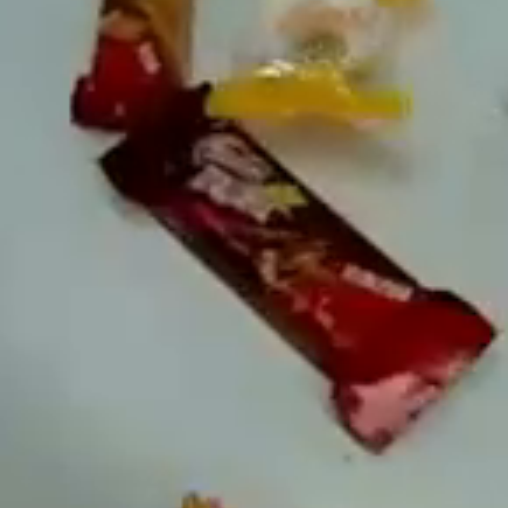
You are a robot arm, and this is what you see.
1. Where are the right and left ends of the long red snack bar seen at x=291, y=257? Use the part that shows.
x=445, y=395 and x=138, y=118
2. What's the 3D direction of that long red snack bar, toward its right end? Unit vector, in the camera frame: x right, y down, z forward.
(0.68, 0.64, -0.36)
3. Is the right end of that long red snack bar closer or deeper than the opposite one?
Closer.
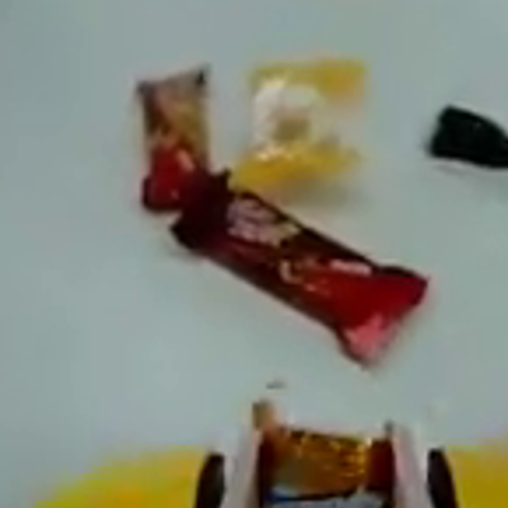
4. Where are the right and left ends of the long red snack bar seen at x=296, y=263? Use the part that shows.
x=404, y=328 and x=189, y=196
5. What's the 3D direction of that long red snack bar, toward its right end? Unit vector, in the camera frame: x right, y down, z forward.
(0.76, 0.49, -0.43)
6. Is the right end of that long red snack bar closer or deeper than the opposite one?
Closer.
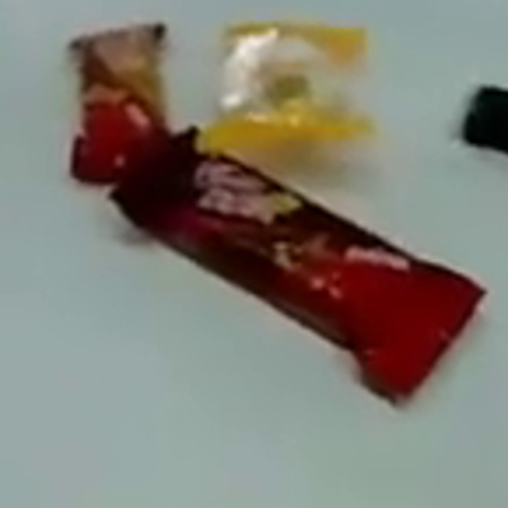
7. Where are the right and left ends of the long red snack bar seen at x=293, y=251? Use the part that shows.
x=450, y=349 and x=131, y=159
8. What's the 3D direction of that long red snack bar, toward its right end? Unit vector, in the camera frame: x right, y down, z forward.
(0.79, 0.48, -0.39)
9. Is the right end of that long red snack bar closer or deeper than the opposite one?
Closer.
